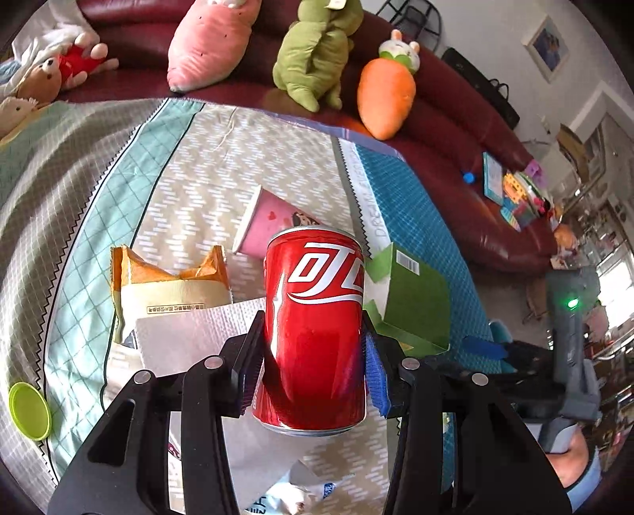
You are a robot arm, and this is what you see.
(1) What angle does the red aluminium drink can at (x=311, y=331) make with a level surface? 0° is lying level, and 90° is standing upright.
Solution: 11°
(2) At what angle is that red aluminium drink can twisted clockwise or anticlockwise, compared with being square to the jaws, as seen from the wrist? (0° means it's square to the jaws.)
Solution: 3° clockwise
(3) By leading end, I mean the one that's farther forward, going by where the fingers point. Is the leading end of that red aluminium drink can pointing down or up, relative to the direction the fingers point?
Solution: Up
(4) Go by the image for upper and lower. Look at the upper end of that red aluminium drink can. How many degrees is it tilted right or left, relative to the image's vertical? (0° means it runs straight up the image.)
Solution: 2° right
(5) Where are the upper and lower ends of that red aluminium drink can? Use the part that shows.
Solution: (x=315, y=225) and (x=307, y=435)
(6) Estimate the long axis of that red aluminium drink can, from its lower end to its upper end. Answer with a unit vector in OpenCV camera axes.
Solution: (0.03, -0.92, 0.39)
